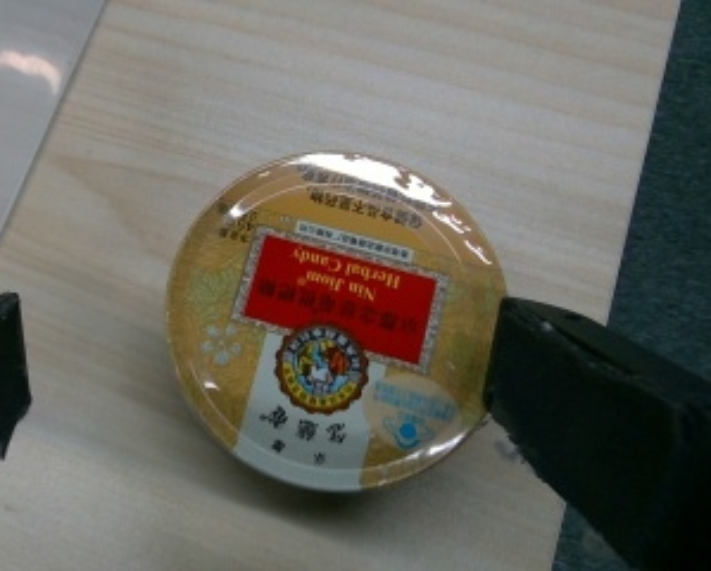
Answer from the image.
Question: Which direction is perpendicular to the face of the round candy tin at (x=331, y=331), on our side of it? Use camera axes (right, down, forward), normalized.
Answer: (0.20, -0.17, -0.97)

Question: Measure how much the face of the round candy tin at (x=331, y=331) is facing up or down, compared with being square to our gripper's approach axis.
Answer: Up by 28°.

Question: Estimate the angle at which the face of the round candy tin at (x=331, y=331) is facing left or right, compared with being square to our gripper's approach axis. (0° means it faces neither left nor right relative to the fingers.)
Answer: Left by 5°.

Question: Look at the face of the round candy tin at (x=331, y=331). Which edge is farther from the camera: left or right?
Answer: Right.

